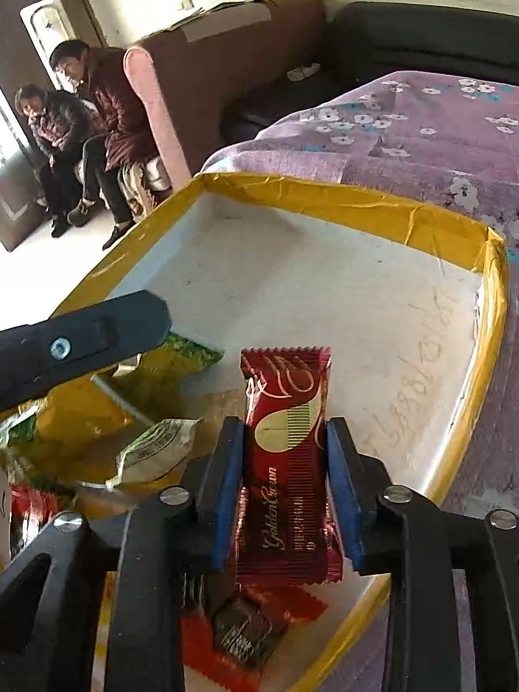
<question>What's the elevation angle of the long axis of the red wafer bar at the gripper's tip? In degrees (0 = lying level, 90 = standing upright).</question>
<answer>2°</answer>
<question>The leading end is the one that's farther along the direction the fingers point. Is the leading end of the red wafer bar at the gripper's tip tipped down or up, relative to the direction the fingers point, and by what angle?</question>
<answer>up by 43°</answer>
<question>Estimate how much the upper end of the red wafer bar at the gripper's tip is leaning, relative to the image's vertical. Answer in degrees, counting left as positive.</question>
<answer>-2</answer>
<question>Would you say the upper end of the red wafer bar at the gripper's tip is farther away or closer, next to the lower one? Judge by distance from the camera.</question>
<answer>farther away</answer>
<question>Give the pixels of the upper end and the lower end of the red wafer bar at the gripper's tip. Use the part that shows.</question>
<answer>289,347 and 280,583</answer>
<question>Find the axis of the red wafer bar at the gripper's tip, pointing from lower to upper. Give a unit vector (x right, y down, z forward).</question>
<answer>x=0.07, y=-0.86, z=0.50</answer>
